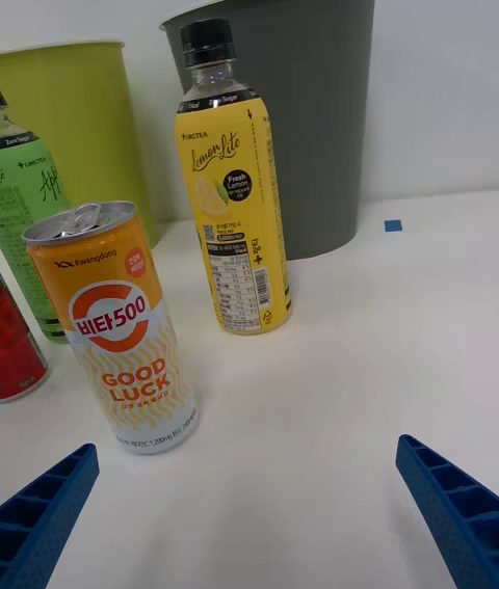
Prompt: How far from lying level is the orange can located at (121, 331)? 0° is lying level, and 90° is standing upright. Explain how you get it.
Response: Ends: upper (76, 206); lower (164, 449)
Axis, lower to upper (right, down, forward): [-0.14, -0.88, -0.45]
Up: [-0.15, -0.88, -0.46]
Result: 89 degrees.

